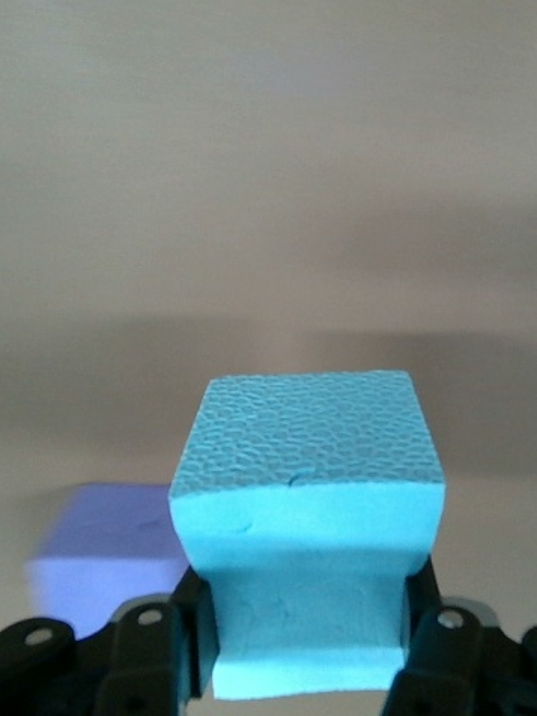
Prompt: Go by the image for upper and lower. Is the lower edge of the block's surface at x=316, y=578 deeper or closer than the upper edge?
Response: deeper

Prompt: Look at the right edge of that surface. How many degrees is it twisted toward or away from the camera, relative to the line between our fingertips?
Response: 3 degrees away

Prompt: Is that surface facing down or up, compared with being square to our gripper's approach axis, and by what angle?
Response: 14 degrees down

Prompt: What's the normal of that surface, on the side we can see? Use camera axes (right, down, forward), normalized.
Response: (-0.08, 0.35, -0.93)

